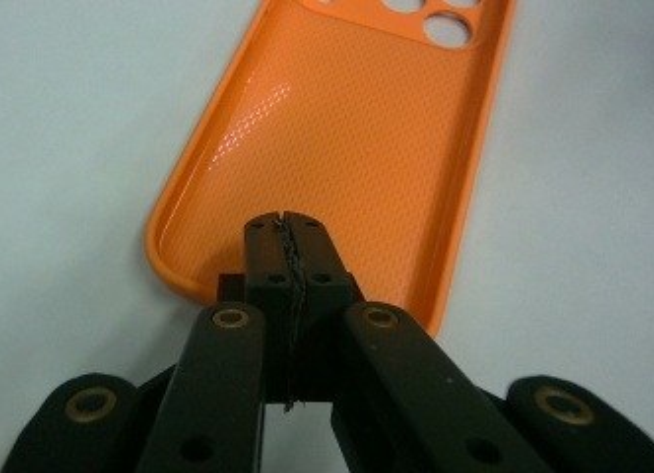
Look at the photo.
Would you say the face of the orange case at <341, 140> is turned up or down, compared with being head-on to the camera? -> Up.
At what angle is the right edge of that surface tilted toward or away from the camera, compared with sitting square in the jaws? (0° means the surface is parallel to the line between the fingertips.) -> 0°.
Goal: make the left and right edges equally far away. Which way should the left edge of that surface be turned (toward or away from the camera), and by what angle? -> Turn it 14° away from the camera.
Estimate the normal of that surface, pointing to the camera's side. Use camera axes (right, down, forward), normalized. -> (0.18, -0.37, -0.91)
